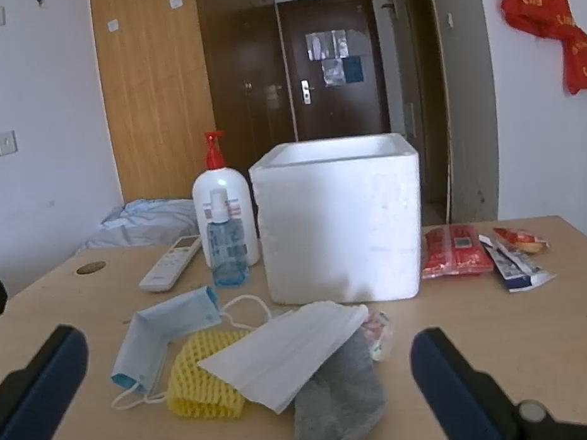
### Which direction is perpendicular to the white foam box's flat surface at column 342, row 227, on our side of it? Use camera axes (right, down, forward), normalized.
[-0.15, 0.34, -0.93]

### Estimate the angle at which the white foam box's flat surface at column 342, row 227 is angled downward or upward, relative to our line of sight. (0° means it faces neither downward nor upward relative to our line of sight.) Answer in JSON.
{"direction": "down", "degrees": 21}

